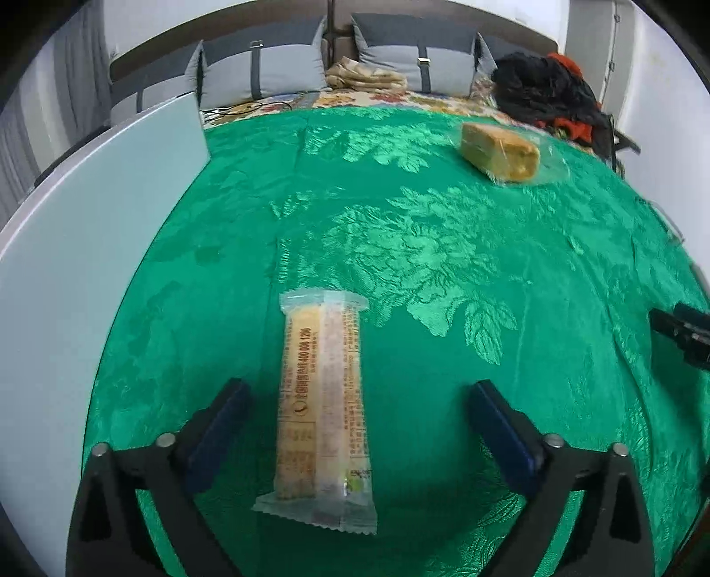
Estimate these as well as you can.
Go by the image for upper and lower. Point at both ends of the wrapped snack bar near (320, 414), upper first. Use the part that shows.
(320, 288) and (326, 536)
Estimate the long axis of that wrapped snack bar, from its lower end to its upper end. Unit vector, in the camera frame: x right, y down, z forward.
[-0.06, -0.77, 0.63]
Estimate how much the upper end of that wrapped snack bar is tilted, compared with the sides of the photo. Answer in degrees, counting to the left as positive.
1
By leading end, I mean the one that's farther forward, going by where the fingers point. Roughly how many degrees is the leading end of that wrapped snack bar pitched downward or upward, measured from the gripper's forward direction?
39 degrees up.
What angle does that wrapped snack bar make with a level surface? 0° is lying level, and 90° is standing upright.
0 degrees.
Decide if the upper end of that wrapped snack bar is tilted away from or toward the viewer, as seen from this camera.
Away.
